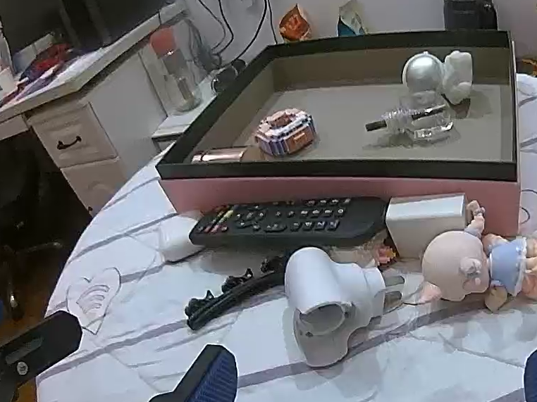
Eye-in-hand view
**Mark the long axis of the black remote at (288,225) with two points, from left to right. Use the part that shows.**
(188,230) and (389,221)

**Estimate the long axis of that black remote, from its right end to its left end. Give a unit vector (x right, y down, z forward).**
(-0.83, 0.06, 0.55)

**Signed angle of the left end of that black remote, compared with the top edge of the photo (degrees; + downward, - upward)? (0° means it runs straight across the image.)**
3

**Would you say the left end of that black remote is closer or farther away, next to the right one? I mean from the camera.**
Farther away.

